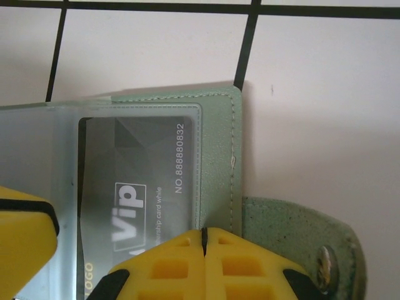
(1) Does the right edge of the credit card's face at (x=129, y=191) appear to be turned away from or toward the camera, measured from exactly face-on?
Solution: Toward.
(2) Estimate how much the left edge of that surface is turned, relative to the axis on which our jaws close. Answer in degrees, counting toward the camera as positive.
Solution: -17
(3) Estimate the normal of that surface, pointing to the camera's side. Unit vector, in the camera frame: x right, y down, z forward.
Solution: (-0.31, -0.04, -0.95)
